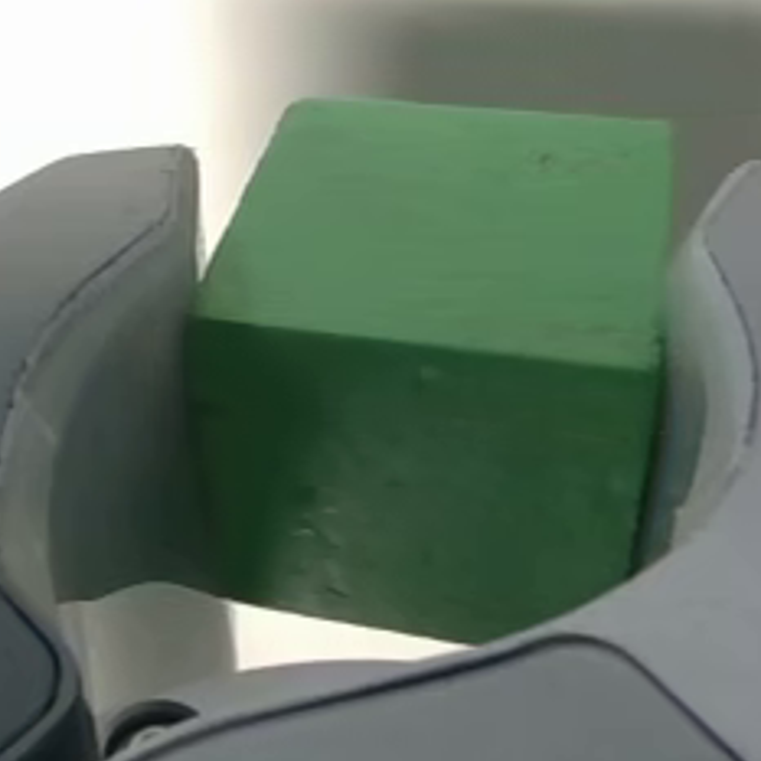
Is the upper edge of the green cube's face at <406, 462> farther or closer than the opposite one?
Closer
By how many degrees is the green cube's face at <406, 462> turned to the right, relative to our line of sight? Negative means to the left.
-12
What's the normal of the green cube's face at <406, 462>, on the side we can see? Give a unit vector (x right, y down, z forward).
[-0.18, 0.59, -0.79]
